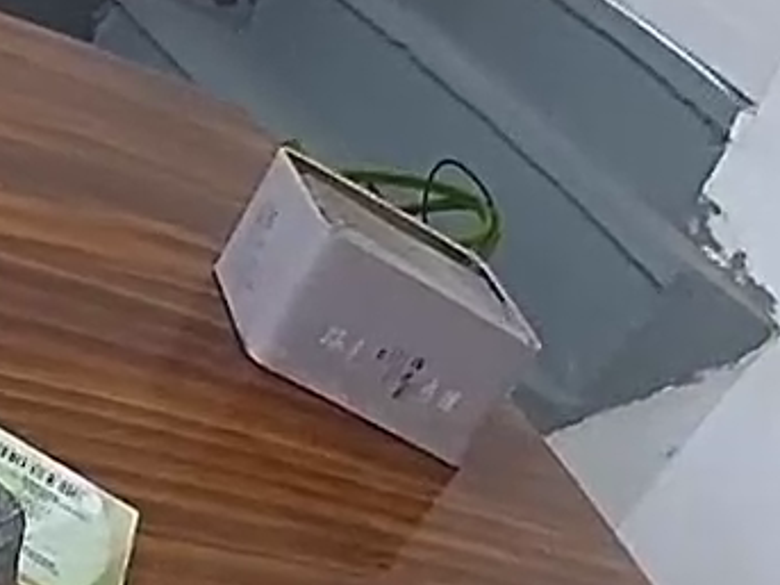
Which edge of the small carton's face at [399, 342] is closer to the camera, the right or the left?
Left.

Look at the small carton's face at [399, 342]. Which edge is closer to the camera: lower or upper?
Upper.

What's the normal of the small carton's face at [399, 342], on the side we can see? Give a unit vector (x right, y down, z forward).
[0.29, 0.40, -0.87]

